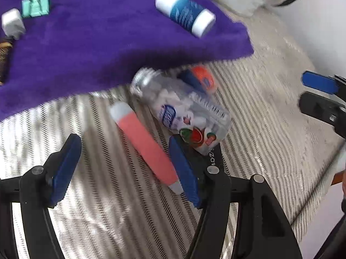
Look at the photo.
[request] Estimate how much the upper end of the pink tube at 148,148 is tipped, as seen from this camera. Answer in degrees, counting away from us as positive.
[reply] 1
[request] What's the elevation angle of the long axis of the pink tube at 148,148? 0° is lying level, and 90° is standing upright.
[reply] 1°
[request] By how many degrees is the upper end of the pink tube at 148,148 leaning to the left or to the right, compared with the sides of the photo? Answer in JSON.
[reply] {"direction": "left", "degrees": 36}
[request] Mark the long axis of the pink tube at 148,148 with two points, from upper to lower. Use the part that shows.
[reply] 115,102 and 181,193
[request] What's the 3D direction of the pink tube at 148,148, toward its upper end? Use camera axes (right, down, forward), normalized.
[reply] x=-0.61, y=-0.79, z=0.02
